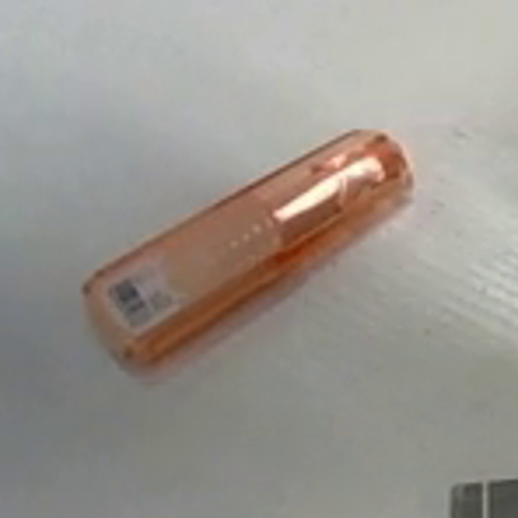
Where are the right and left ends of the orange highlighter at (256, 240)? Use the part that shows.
(405, 155) and (96, 331)
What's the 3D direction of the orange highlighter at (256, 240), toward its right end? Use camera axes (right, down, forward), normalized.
x=0.85, y=-0.52, z=0.06
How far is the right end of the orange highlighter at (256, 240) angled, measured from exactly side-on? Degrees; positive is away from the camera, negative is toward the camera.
3
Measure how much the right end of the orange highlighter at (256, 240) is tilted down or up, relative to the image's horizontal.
30 deg up
